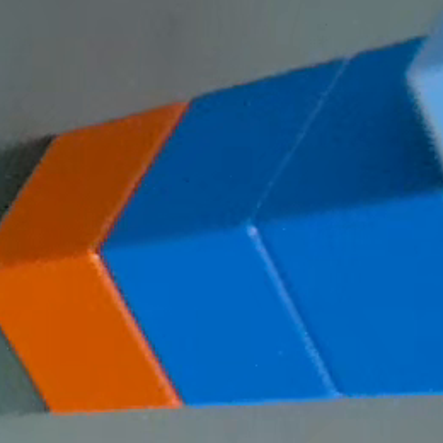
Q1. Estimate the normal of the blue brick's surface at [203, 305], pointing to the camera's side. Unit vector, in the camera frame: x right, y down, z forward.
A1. x=-0.42, y=0.56, z=-0.71

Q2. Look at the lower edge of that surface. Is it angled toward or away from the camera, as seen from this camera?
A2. Away.

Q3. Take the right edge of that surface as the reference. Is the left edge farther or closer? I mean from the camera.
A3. Farther.

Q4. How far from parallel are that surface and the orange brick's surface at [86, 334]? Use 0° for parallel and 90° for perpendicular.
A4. 3 deg.

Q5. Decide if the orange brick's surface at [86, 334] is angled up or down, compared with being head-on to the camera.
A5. Down.

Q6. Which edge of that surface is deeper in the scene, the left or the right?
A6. Left.

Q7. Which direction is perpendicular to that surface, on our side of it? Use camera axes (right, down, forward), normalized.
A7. x=-0.38, y=0.61, z=-0.70

